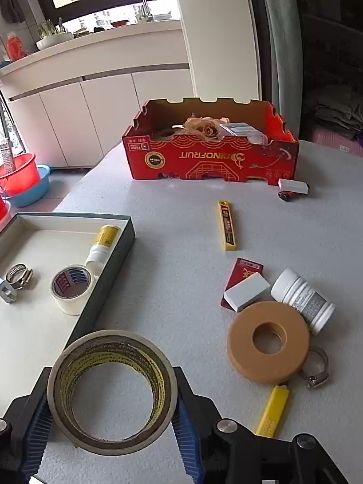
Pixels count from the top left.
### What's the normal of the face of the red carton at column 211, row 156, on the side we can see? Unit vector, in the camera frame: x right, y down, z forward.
(-0.12, 0.71, -0.70)

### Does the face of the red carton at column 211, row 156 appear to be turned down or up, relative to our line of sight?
Down.

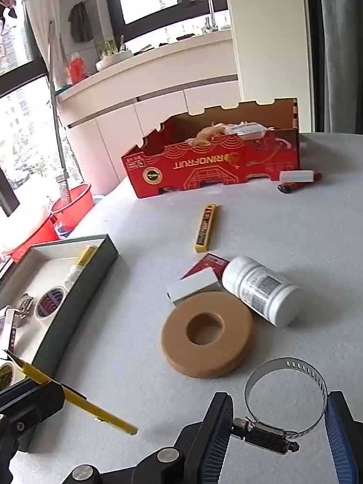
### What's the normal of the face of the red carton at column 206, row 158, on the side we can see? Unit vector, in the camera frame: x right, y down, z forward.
(-0.25, 0.66, -0.71)

